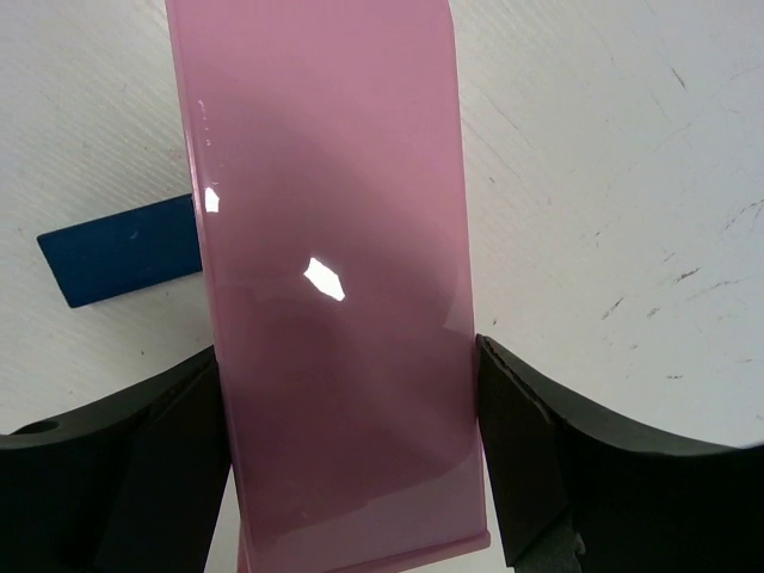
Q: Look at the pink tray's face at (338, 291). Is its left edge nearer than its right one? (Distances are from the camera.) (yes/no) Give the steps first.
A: Normal (right, down, forward): (0.27, 0.13, -0.96)
Result: yes
